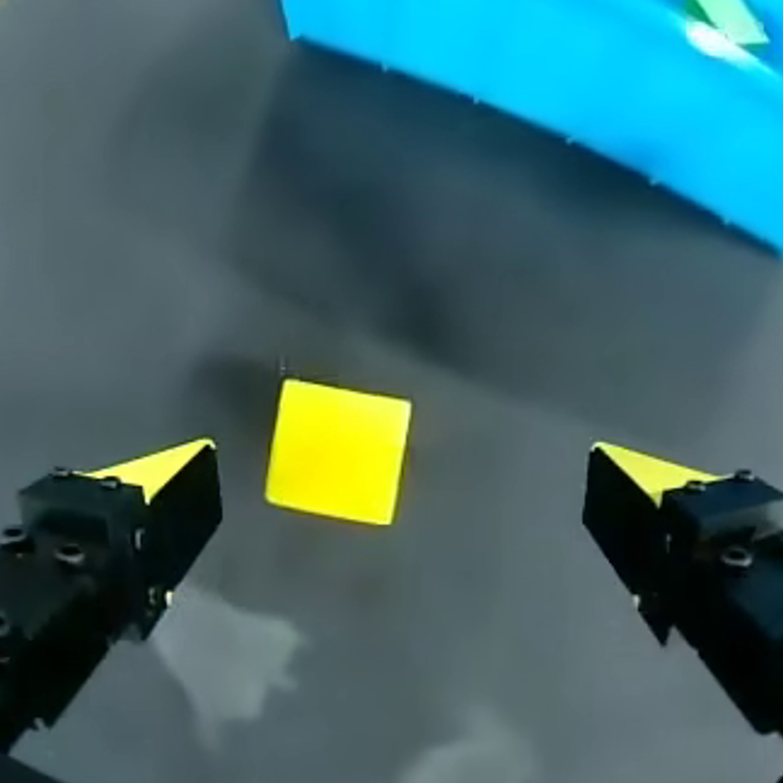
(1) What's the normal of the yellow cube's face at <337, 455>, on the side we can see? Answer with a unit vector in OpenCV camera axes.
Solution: (0.04, -0.03, -1.00)
